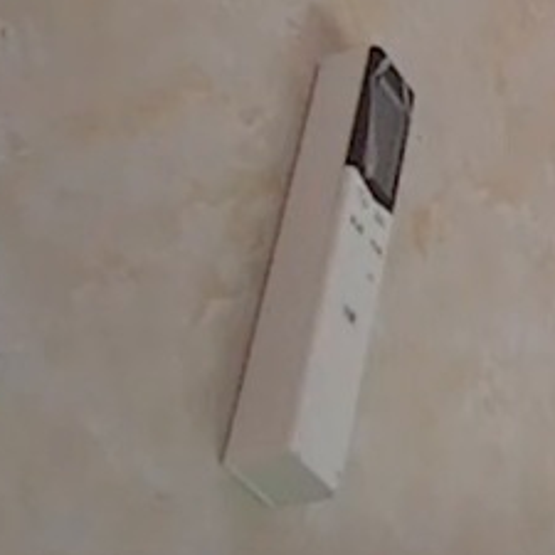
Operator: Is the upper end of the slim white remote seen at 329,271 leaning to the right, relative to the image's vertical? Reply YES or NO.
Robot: YES
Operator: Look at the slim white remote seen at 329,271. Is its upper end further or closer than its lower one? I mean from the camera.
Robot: further
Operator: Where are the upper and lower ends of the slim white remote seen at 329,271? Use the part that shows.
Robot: 375,47 and 280,504
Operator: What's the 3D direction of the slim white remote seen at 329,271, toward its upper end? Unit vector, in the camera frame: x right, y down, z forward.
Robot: [0.18, -0.83, 0.53]
